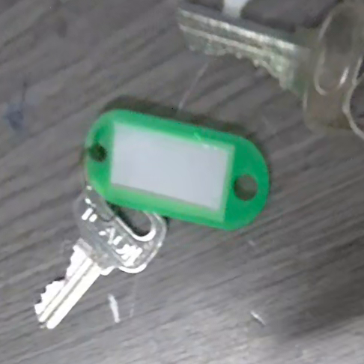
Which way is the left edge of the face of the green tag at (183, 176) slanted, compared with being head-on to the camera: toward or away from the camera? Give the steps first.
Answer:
Normal (right, down, forward): [-0.17, 0.14, -0.98]
Result: away
